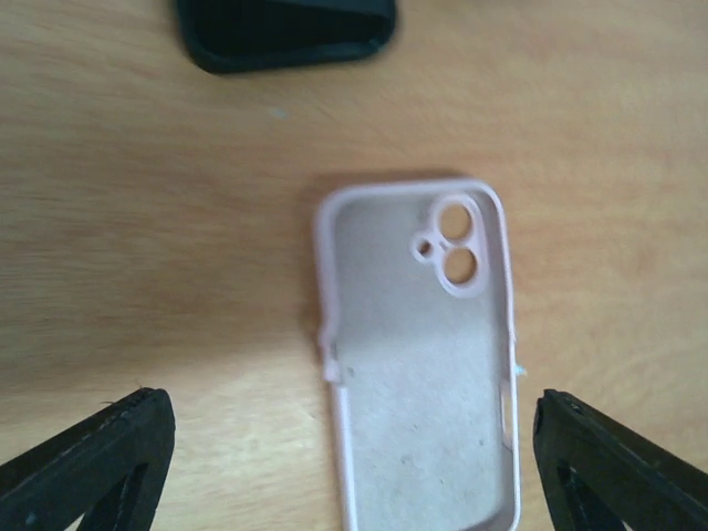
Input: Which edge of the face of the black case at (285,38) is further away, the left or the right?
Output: Right
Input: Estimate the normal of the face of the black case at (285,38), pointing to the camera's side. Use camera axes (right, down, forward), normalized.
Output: x=0.32, y=0.06, z=-0.95
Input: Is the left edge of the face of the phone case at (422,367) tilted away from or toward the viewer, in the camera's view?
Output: Toward
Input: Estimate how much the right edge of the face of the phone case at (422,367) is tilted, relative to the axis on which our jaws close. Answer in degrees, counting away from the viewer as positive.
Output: 20
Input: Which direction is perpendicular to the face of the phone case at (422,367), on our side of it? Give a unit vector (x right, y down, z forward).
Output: x=0.34, y=0.05, z=-0.94
